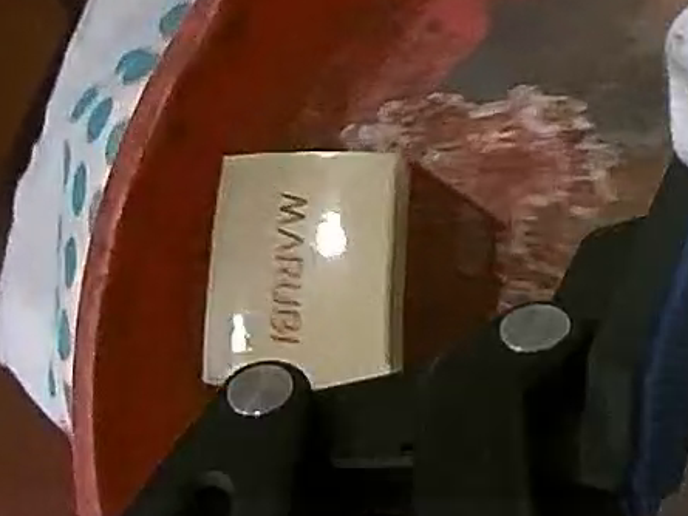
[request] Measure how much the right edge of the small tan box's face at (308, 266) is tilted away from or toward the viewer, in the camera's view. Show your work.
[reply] Normal (right, down, forward): x=-0.53, y=-0.22, z=-0.82
Result: 35° toward
